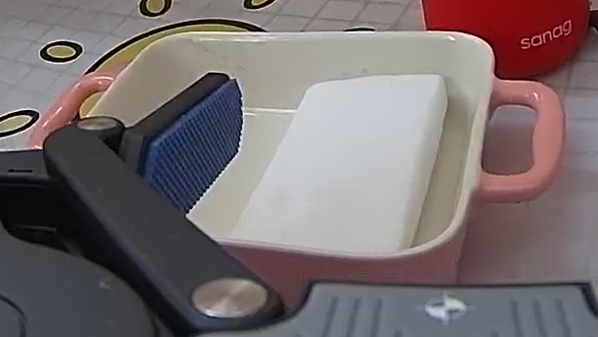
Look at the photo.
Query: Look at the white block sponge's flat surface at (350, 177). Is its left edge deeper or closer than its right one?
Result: Deeper
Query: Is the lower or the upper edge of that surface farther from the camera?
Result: Upper
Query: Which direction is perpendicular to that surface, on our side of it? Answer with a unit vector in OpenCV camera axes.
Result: (-0.26, -0.71, -0.66)
